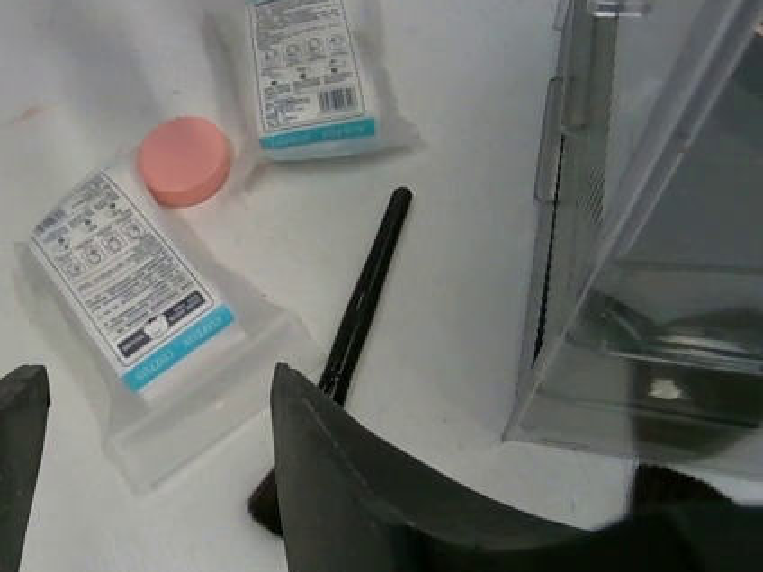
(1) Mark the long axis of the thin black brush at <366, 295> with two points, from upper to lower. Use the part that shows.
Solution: <405, 187> and <327, 400>
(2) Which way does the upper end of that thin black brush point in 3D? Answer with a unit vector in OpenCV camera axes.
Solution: (0.29, -0.85, 0.44)
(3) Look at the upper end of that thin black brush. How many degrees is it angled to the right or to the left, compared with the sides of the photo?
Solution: To the right by 20 deg
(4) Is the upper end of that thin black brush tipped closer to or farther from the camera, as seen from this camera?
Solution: Farther from the camera
